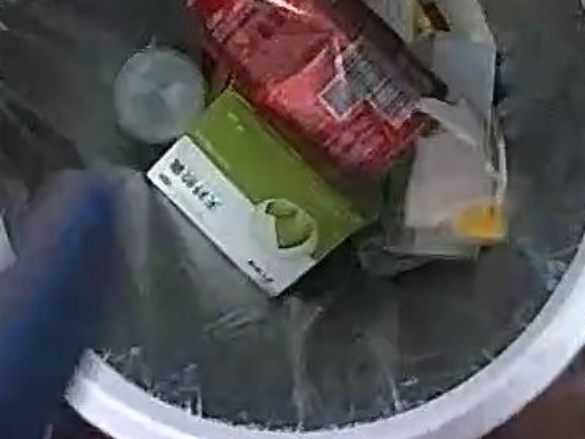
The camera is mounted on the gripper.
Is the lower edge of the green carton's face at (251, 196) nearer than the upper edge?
No.
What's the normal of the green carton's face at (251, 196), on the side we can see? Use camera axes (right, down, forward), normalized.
x=-0.28, y=0.37, z=-0.89
